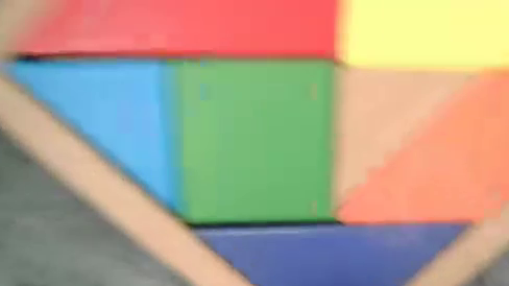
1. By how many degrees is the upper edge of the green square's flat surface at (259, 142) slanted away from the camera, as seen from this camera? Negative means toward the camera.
-8
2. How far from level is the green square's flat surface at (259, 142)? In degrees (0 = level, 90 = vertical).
2 degrees
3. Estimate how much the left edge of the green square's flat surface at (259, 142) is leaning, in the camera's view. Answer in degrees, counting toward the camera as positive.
-8
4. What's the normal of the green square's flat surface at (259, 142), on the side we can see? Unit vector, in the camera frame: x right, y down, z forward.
x=-0.15, y=0.14, z=-0.98
